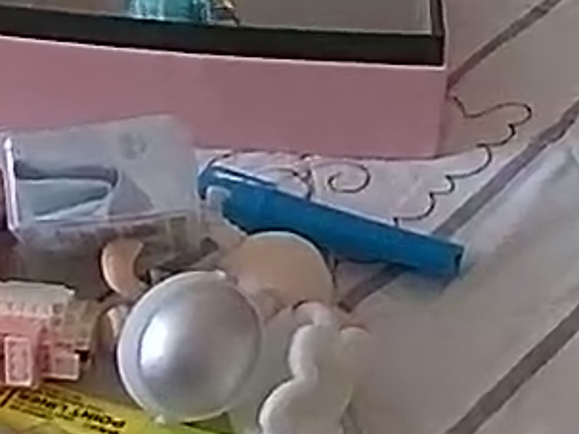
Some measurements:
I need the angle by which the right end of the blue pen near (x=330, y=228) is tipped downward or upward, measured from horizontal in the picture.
17 deg down

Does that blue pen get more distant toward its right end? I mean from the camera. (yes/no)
no

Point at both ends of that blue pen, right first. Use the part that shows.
(x=464, y=267) and (x=197, y=184)

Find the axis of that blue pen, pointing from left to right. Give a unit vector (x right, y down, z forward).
(0.92, 0.32, -0.21)

